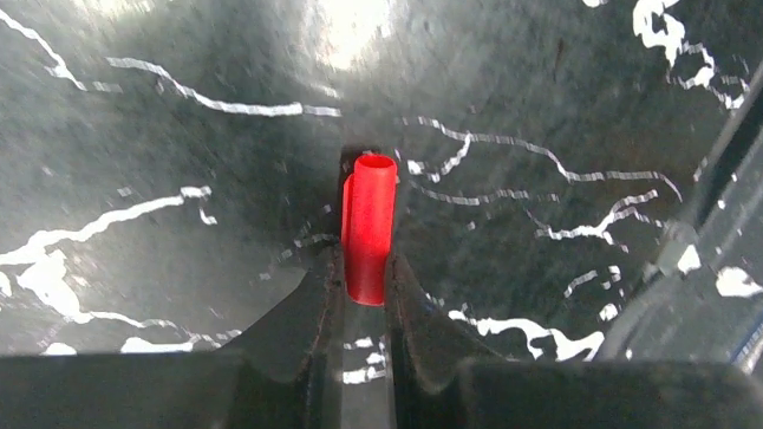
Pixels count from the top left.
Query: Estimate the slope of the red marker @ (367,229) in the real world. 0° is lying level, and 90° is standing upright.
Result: 6 degrees
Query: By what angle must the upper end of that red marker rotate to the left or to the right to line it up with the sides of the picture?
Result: turn it 4 degrees to the left
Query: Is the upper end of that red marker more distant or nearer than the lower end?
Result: nearer
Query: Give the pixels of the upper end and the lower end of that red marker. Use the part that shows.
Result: (372,154) and (361,304)
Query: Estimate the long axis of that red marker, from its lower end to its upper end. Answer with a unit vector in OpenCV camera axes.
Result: x=0.08, y=-0.93, z=-0.35
